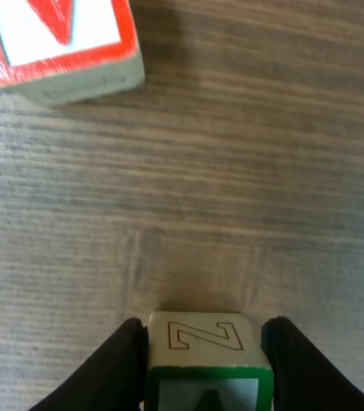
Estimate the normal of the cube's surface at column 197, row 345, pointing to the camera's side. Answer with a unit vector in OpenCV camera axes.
[0.07, -0.99, -0.10]
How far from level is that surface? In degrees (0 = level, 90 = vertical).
89°.
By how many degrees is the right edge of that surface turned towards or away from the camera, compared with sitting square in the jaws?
Away from the camera by 4°.
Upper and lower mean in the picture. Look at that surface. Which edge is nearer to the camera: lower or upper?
The lower edge.
